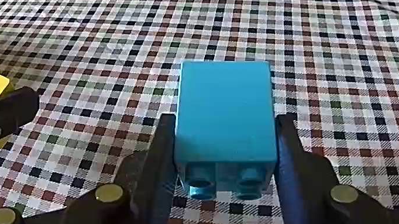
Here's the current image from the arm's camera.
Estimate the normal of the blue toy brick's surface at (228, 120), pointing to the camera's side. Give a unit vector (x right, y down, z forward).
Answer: [-0.12, -0.49, -0.86]
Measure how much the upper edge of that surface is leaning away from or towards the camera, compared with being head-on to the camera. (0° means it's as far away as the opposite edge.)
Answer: 28 degrees away from the camera
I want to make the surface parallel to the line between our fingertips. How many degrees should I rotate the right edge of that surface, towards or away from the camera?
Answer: Turn it 4 degrees away from the camera
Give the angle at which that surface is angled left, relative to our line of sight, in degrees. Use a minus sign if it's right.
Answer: 4
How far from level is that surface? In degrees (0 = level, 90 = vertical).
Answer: 12 degrees
